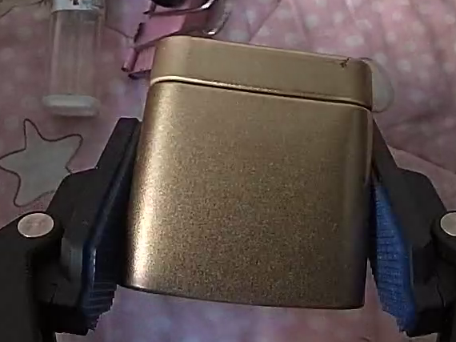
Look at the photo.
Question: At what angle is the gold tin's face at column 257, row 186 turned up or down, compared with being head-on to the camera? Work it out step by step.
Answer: Normal (right, down, forward): [0.06, -0.07, -1.00]
Result: 2 degrees up

